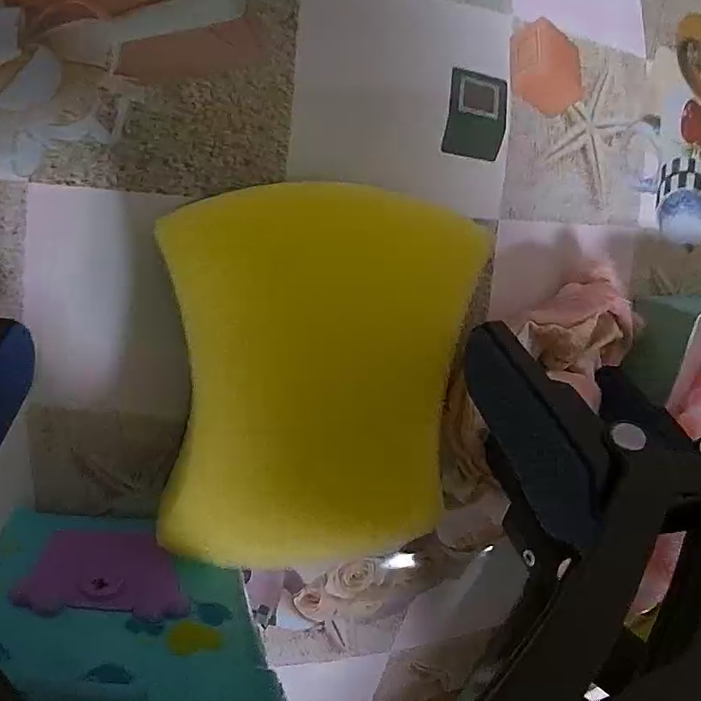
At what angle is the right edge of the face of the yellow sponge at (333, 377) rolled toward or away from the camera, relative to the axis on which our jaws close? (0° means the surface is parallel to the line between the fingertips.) away from the camera by 6 deg
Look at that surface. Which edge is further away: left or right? the right edge
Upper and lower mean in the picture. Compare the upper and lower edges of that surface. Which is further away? the lower edge
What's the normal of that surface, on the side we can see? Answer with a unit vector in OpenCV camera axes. x=0.31, y=0.31, z=-0.90
